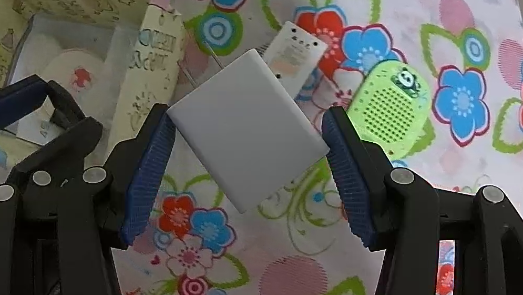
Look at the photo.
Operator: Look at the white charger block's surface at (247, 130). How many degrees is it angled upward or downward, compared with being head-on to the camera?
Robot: 3 deg down
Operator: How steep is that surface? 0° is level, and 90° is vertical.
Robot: 10 deg
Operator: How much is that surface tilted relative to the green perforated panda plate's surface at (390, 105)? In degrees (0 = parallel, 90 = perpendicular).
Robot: 10 deg
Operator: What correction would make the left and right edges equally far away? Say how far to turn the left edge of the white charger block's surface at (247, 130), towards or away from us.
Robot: turn it 5 deg towards us
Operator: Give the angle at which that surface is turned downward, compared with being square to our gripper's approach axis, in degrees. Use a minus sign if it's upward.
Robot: -30
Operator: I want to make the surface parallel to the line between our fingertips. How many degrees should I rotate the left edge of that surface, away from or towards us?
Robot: turn it 5 deg towards us
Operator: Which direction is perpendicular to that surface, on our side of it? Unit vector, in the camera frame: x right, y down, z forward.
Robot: (-0.04, 0.10, -0.99)
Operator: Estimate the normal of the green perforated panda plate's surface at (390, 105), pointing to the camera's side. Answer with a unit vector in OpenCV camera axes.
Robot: (0.03, -0.06, -1.00)
